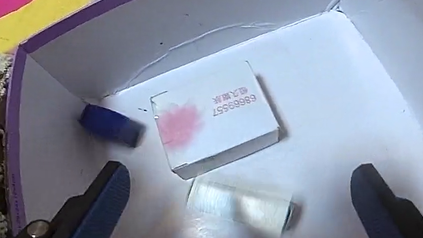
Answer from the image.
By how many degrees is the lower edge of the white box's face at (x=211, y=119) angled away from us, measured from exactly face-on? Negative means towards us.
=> -19
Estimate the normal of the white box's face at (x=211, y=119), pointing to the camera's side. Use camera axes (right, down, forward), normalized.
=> x=-0.16, y=-0.33, z=-0.93
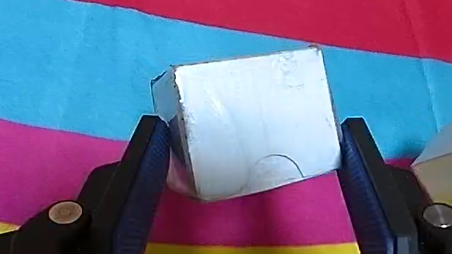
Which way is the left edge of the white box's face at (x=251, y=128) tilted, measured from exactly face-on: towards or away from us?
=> Towards us.
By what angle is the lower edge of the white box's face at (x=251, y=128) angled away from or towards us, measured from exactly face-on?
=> 3° towards us.
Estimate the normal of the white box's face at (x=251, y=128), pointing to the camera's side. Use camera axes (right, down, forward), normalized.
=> x=0.29, y=-0.05, z=-0.96
